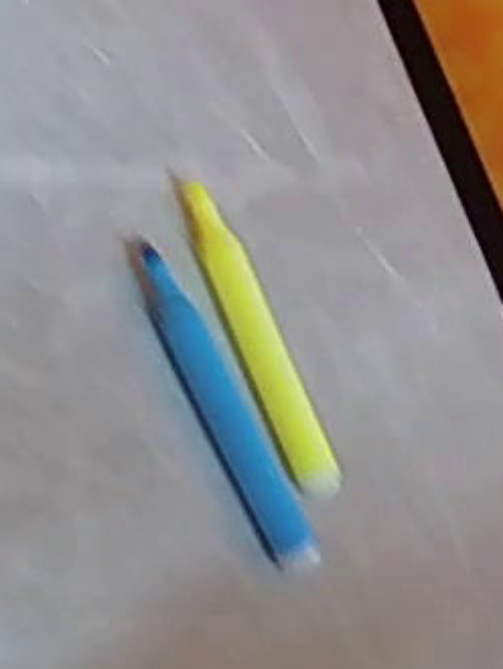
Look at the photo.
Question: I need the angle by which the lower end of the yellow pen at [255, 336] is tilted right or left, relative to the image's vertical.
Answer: right by 24°

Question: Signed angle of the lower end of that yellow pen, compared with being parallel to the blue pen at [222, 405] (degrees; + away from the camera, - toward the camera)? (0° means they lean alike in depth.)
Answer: -6

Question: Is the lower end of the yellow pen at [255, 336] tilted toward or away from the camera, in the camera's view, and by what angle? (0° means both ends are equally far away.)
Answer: toward the camera by 3°

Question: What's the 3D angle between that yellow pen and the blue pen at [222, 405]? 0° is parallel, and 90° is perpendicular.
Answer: 7°

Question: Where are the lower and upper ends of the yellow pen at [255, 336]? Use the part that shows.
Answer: [326, 493] and [187, 178]

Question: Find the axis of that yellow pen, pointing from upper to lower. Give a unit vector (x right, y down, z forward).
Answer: x=0.40, y=0.92, z=-0.06

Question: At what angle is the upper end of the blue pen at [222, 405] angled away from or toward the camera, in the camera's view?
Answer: toward the camera by 5°

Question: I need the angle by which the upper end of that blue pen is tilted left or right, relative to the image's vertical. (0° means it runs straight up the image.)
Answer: left by 28°

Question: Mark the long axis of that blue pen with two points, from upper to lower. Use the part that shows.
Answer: [138, 241] and [309, 566]

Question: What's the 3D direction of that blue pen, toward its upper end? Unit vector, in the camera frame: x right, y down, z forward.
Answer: x=-0.45, y=-0.89, z=-0.05

